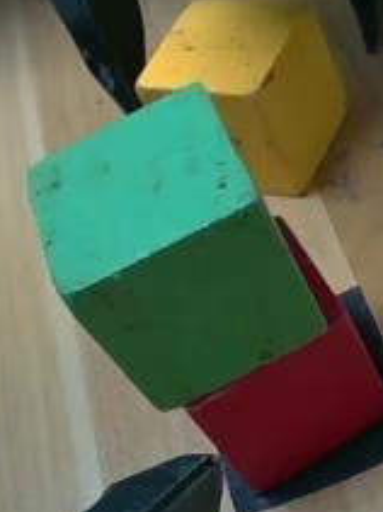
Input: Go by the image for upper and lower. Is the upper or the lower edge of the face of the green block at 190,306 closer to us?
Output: Upper
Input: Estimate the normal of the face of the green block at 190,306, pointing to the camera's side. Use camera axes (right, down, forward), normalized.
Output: x=0.20, y=0.57, z=-0.79
